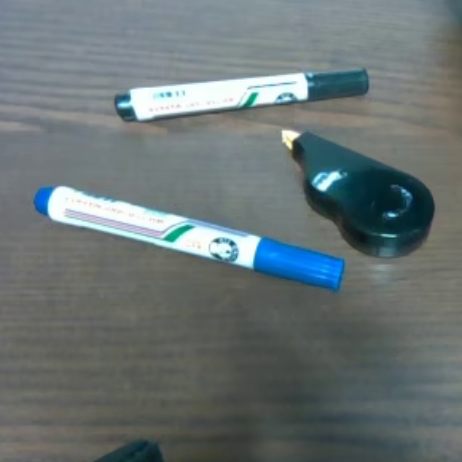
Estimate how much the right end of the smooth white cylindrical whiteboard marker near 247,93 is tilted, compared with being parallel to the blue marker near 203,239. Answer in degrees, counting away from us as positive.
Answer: 26
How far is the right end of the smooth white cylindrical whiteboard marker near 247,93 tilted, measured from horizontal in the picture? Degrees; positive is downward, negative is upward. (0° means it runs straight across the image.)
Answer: -6
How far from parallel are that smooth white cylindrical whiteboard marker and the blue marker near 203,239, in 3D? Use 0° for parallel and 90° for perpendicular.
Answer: 33 degrees
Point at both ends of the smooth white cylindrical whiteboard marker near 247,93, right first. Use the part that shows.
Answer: 368,81 and 115,108
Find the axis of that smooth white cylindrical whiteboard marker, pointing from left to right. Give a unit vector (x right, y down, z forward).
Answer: [0.98, -0.20, 0.04]
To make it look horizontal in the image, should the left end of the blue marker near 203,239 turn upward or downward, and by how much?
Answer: Turn it down by 15 degrees
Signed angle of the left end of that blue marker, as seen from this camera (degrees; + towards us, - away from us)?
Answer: -22
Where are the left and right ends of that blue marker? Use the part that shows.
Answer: 36,195 and 342,275
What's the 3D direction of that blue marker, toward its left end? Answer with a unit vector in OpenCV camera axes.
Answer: [-0.92, -0.24, 0.30]
